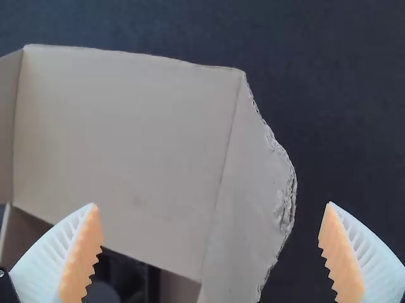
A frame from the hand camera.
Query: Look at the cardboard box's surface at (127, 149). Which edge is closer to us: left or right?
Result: Right.
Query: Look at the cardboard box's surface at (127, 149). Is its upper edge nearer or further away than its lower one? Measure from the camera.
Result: Nearer.
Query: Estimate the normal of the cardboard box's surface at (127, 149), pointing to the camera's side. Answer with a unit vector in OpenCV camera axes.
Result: [-0.27, 0.14, -0.95]
